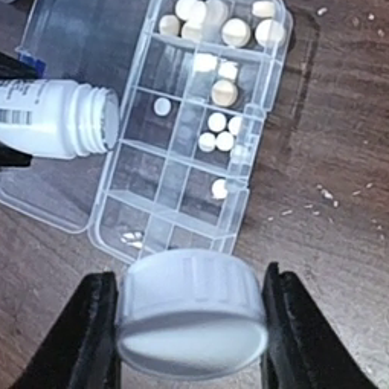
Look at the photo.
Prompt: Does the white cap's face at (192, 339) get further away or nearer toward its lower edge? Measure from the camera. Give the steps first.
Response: Normal (right, down, forward): x=0.05, y=0.62, z=-0.78
Result: further away

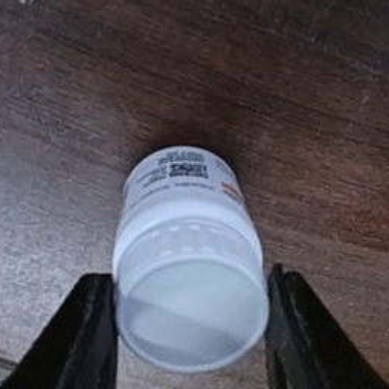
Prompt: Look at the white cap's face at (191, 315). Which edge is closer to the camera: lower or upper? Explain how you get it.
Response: Normal (right, down, forward): x=0.10, y=0.26, z=-0.96
Result: upper

